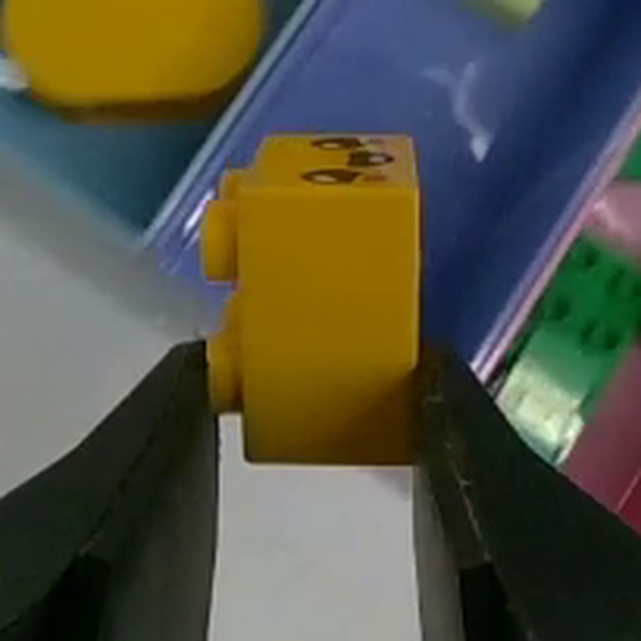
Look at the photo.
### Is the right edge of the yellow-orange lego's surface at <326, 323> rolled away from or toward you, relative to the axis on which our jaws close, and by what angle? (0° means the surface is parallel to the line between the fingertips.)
away from me by 2°

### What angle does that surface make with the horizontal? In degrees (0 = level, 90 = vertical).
10°

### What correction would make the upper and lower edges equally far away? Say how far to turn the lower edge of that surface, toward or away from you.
turn it toward me by 6°

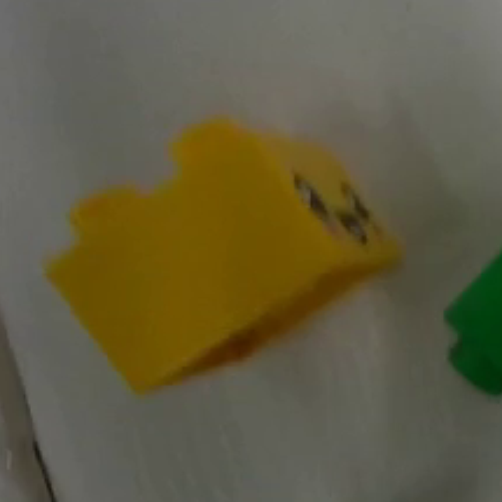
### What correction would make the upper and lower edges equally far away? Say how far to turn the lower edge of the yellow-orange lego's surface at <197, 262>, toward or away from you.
0°

